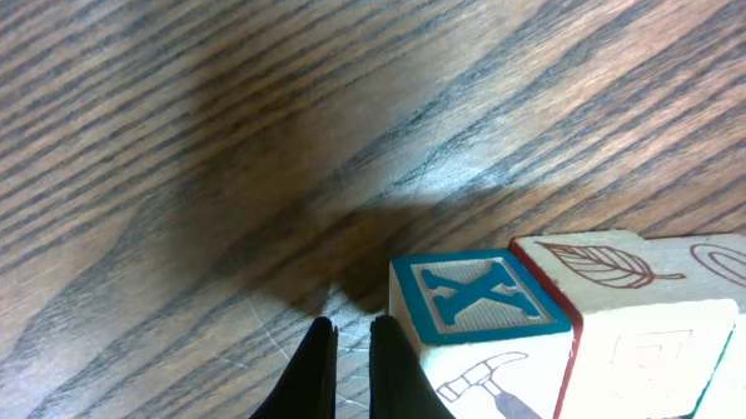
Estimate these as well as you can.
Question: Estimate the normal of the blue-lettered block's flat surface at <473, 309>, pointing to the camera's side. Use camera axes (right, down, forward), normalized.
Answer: [0.02, -0.89, -0.46]

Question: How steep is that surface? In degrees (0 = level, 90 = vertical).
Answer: 89°

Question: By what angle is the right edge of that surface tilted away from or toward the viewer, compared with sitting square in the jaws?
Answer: 1° toward

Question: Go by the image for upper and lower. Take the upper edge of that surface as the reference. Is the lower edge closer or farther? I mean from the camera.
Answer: closer

